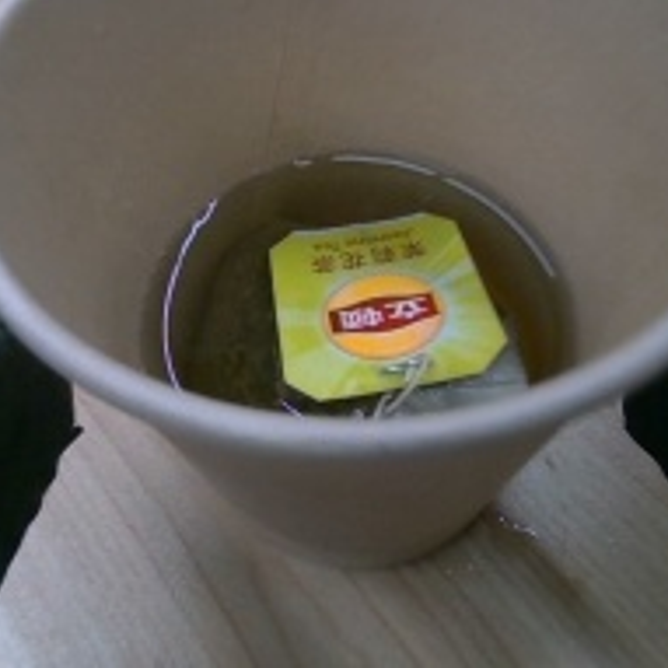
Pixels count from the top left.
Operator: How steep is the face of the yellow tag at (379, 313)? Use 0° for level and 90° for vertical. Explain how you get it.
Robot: Normal (right, down, forward): [-0.08, -0.46, -0.89]
Up: [-0.03, -0.47, -0.88]
Result: 3 deg
